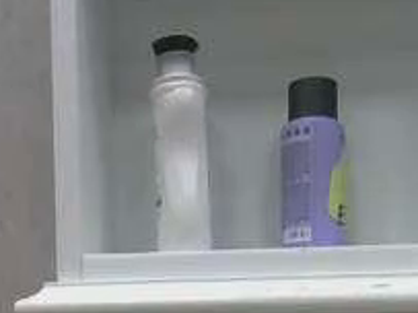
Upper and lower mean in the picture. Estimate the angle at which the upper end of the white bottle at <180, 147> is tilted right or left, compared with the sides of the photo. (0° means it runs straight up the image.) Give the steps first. Ends: upper <177, 35>; lower <183, 250>
Result: 2° left
